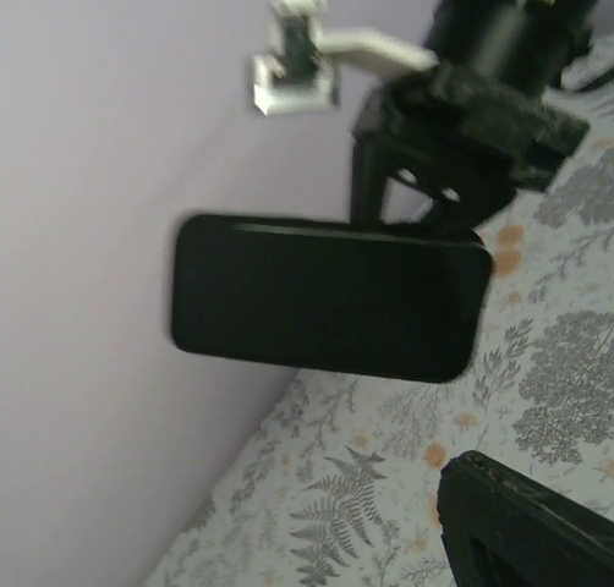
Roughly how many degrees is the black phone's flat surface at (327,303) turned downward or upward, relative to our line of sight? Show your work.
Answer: Normal (right, down, forward): [0.01, 0.37, -0.93]
Result: downward by 23 degrees
